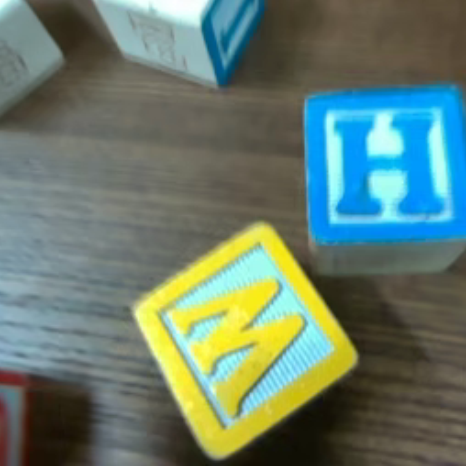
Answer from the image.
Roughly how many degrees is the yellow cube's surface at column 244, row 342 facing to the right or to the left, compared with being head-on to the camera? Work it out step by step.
Normal (right, down, forward): (-0.12, -0.30, -0.95)
Result: 6 degrees left
